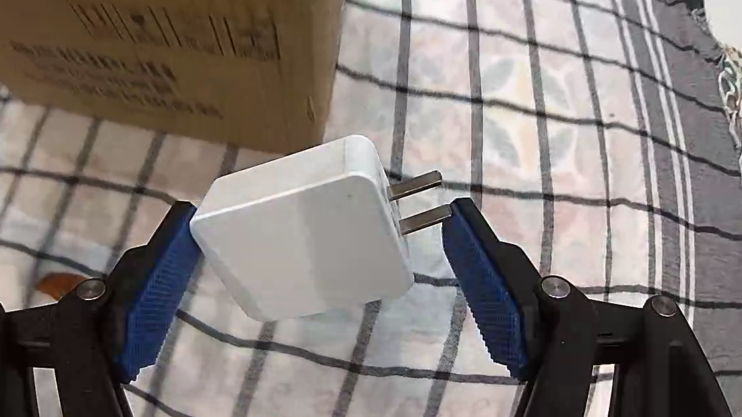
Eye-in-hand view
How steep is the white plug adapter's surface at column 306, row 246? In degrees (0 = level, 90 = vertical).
45 degrees

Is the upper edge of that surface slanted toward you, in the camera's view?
yes

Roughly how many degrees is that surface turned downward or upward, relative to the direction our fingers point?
2 degrees down

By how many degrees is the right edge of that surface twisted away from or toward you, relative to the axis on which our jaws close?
3 degrees toward

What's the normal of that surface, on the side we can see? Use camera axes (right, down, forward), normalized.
(0.05, 0.54, -0.84)

